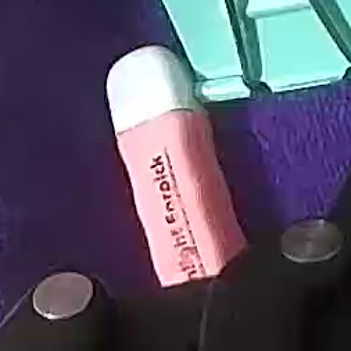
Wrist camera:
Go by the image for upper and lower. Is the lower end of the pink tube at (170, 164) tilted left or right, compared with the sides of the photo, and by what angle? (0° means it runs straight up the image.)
15 degrees right
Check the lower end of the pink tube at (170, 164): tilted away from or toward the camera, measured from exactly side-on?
toward the camera
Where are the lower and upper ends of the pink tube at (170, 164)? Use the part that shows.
(205, 280) and (142, 47)
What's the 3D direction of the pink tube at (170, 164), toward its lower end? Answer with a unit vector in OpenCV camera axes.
x=0.23, y=0.93, z=-0.28
